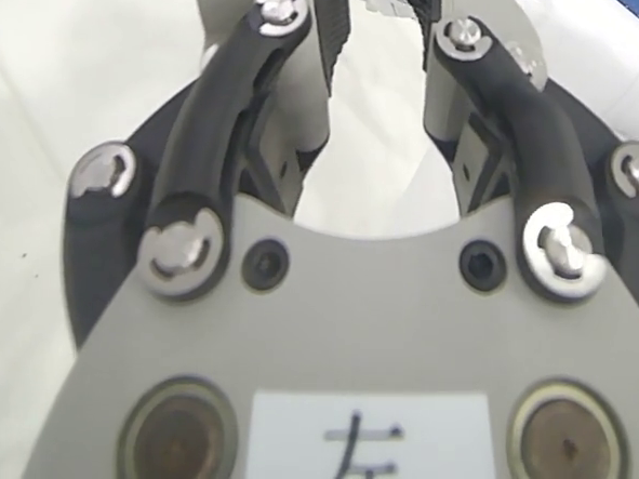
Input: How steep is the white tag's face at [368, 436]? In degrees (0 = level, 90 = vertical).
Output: 51 degrees
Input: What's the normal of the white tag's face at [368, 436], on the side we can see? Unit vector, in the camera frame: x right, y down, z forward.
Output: x=-0.07, y=-0.12, z=-0.99
